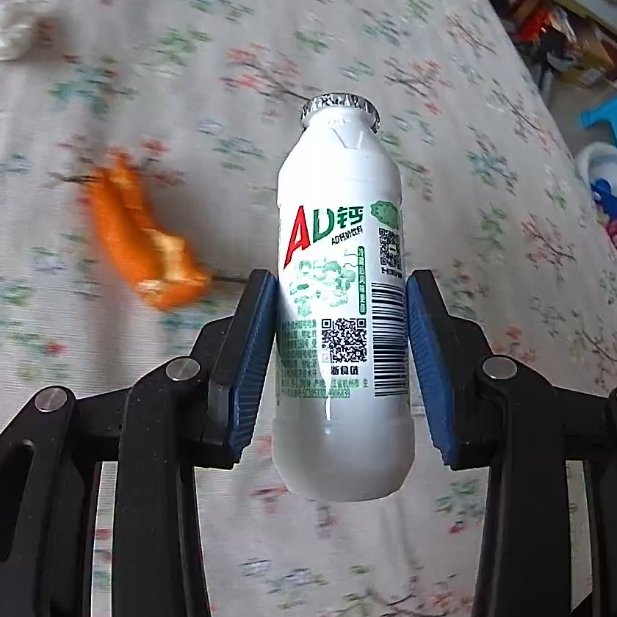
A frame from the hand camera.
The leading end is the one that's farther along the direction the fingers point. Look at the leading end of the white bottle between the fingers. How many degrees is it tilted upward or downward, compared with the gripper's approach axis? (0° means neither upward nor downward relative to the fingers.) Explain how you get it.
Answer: Ends: upper (340,93); lower (348,501)
Axis, lower to upper (right, down, forward): x=0.00, y=-0.99, z=0.13
Fingers: x=0.06, y=-0.55, z=0.83
Result: 49 degrees up.
